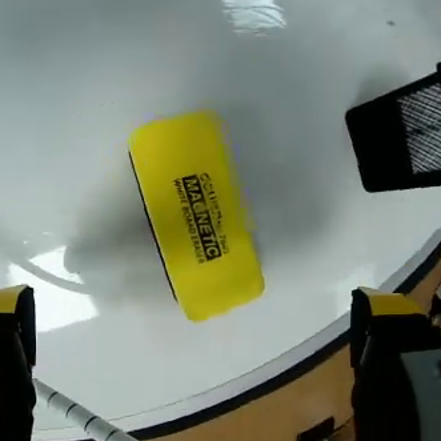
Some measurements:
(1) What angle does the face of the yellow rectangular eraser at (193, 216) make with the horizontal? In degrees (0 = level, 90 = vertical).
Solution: 2°
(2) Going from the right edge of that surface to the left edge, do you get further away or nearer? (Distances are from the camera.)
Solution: Nearer
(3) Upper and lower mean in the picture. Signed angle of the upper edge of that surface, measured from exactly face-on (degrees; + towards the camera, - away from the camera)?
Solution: 2
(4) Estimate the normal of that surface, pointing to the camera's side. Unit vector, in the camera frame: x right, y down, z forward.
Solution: [0.30, 0.04, -0.95]
